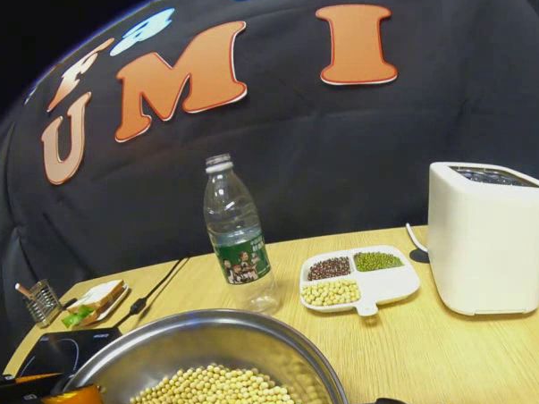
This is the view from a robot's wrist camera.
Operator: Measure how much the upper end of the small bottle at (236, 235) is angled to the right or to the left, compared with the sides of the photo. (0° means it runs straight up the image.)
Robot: 17° to the left.
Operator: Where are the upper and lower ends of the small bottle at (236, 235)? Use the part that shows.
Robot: (215, 155) and (264, 314)
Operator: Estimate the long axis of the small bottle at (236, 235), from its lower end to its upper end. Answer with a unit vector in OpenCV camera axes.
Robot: [-0.23, -0.97, -0.04]
